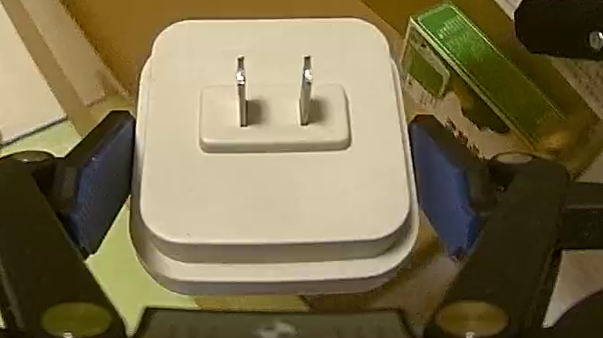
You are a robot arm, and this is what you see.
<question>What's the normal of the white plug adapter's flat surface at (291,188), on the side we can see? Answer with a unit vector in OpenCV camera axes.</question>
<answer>x=0.07, y=-0.37, z=-0.93</answer>
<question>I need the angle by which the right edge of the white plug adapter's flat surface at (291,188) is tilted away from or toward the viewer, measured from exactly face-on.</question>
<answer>3 degrees away from the viewer</answer>
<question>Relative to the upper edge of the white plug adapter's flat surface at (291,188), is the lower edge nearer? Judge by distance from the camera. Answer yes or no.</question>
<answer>yes</answer>
